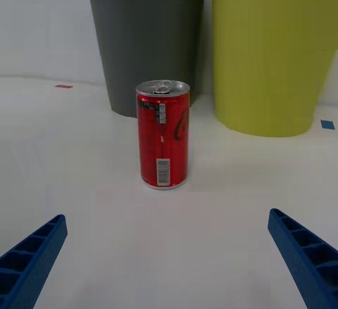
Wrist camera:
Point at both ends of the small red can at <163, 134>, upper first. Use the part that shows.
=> <162, 80> and <164, 188>
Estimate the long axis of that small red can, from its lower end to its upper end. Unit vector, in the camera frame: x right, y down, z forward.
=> (-0.01, -0.88, -0.48)
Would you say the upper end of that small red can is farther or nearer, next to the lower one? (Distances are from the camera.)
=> Nearer.
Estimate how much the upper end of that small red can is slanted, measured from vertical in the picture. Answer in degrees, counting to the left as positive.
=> 1
